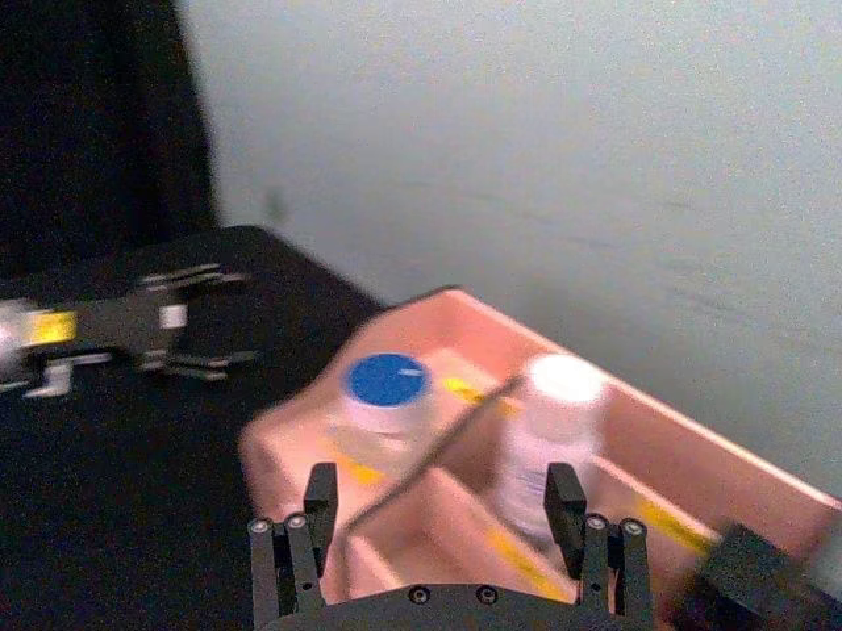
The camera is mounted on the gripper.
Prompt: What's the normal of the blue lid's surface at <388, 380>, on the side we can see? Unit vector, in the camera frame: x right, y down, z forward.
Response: (0.02, -0.85, -0.53)

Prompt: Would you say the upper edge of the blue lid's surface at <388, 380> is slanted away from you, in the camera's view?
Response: yes

